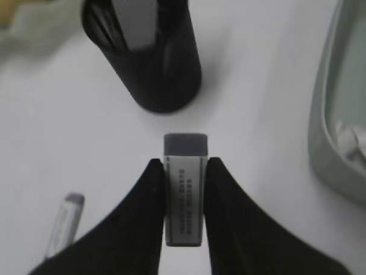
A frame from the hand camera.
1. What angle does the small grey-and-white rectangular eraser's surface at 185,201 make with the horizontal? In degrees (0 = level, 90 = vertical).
55°
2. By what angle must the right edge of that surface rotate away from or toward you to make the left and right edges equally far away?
turn it toward me by 4°
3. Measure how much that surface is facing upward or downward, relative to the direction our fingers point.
down by 5°
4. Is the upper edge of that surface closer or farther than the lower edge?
closer
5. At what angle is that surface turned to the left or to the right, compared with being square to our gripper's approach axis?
right by 2°
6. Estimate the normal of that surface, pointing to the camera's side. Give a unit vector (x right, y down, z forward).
[0.05, 0.54, -0.84]
